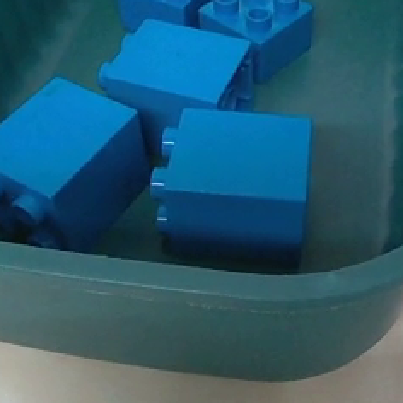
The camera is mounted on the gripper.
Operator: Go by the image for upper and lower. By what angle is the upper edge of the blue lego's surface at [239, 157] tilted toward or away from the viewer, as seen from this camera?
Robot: Away from the viewer by 42°.
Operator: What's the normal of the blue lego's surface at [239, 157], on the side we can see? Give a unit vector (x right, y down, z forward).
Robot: x=-0.06, y=-0.62, z=-0.78
